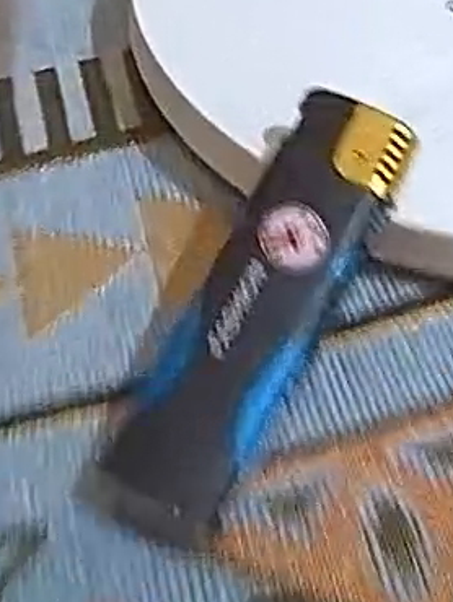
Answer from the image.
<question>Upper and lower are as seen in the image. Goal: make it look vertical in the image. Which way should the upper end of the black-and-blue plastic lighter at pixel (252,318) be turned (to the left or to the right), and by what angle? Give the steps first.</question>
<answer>Ends: upper (365,100); lower (135,533)
Result: Turn it 28° left.</answer>
